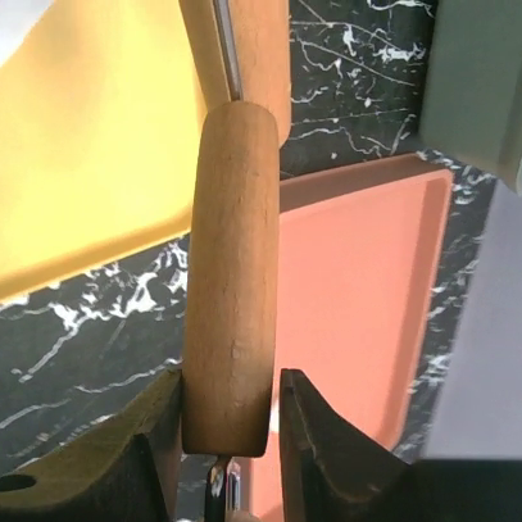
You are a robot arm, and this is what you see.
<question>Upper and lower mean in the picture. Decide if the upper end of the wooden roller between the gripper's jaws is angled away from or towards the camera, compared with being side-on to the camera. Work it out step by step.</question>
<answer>Ends: upper 244,102; lower 223,454
Axis, lower to upper (right, down, forward): x=0.04, y=-0.93, z=0.35
Result: away from the camera</answer>
